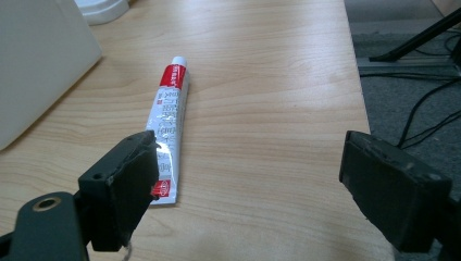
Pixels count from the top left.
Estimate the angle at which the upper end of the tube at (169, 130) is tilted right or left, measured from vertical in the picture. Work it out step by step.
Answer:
Ends: upper (175, 56); lower (164, 204)
Result: Right by 4°
